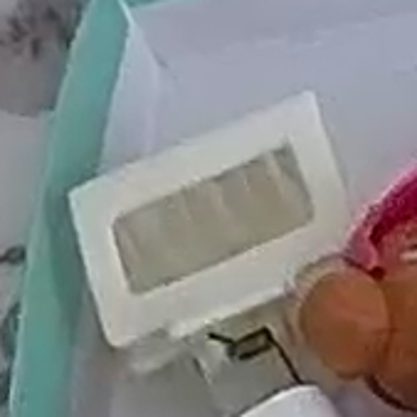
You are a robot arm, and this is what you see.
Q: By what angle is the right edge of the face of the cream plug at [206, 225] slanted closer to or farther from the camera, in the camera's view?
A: Closer by 18°
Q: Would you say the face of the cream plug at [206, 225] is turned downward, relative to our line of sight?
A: No
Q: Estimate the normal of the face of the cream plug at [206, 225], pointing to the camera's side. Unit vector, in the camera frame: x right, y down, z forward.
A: x=-0.29, y=-0.34, z=-0.89
